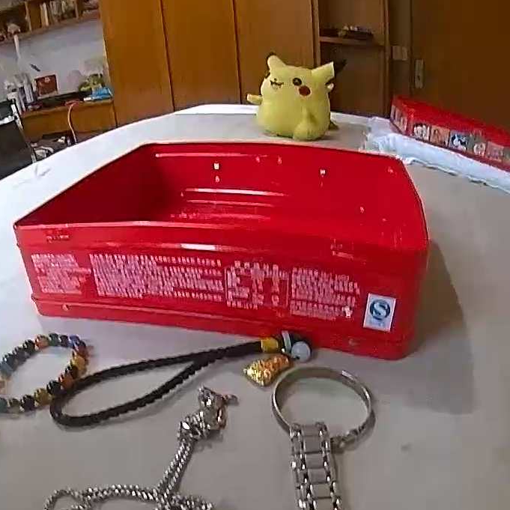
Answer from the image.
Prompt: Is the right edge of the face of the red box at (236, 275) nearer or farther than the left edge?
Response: nearer

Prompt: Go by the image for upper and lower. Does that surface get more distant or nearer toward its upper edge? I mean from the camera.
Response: nearer

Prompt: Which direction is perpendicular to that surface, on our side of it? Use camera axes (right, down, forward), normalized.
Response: [-0.21, 0.39, -0.90]

